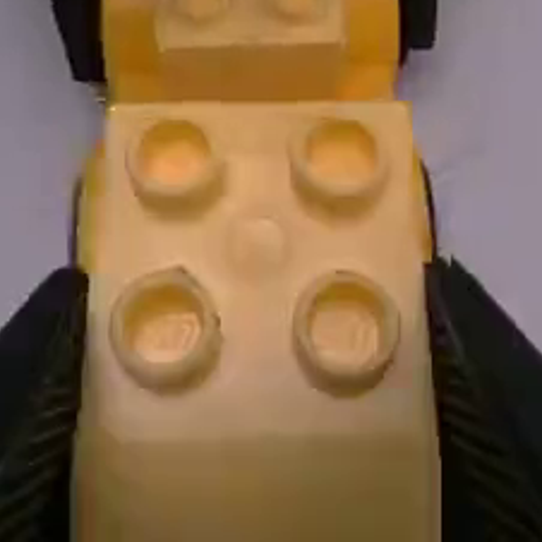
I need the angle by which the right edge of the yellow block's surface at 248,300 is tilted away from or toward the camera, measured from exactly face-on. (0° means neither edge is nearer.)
3 deg toward
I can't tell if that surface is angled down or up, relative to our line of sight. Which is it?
up
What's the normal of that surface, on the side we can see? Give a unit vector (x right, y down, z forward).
x=-0.02, y=-0.30, z=-0.95
